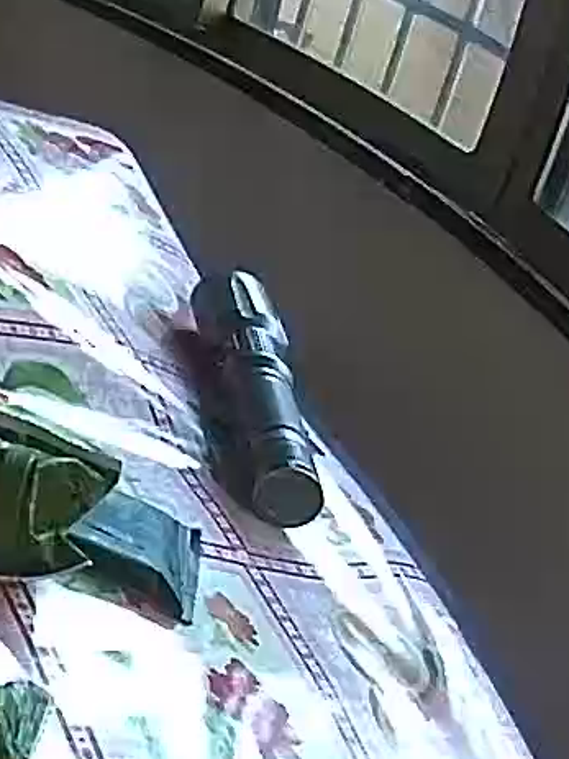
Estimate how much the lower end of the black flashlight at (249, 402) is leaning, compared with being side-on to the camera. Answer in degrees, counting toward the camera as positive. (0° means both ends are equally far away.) 50
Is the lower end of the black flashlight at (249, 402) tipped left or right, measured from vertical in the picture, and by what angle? Right by 14°
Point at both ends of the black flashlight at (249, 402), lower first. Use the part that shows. (277, 531) and (214, 274)
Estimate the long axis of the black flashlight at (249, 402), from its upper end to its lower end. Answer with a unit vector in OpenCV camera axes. [0.15, 0.63, -0.76]
